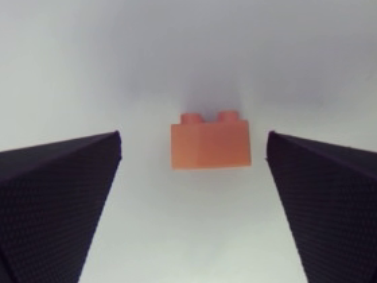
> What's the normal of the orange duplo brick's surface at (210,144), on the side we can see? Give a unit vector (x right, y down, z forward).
(-0.13, 0.00, -0.99)
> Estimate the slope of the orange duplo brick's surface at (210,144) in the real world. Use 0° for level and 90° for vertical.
0 deg
